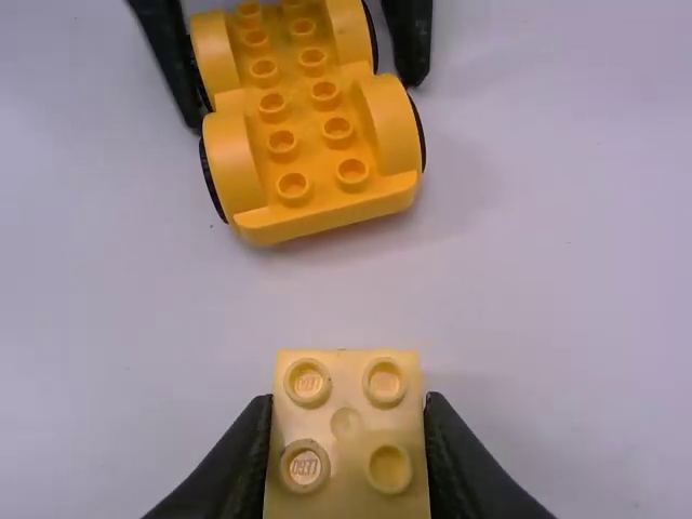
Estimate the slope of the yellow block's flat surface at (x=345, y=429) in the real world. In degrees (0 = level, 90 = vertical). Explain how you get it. Normal (right, down, forward): [-0.05, -0.42, -0.90]
Up: [-0.06, -0.47, -0.88]
Result: 3 deg.
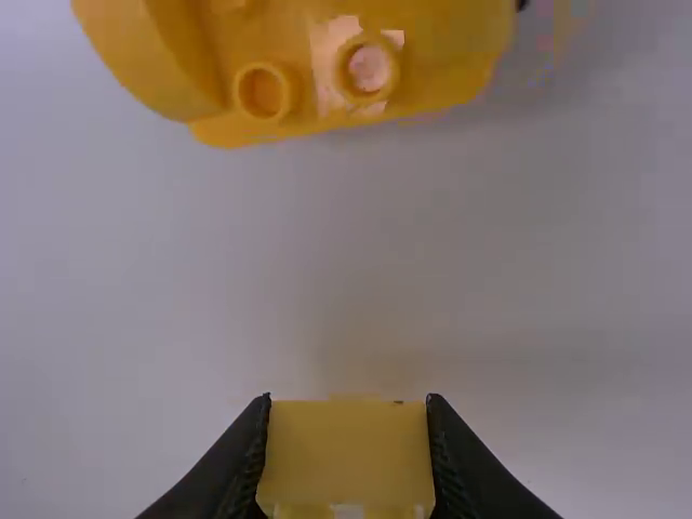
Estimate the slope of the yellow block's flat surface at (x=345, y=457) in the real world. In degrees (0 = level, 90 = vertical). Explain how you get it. Normal (right, down, forward): [-0.07, -0.61, -0.79]
Up: [-0.22, 0.48, -0.85]
Result: 67 deg.
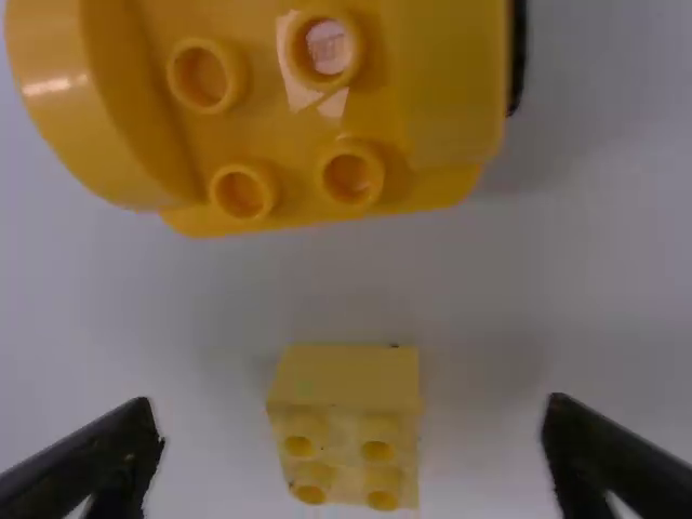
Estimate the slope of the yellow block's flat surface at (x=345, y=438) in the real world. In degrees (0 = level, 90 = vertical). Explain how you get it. Normal (right, down, forward): [-0.13, 0.43, -0.89]
Up: [-0.16, 0.50, -0.85]
Result: 5 deg.
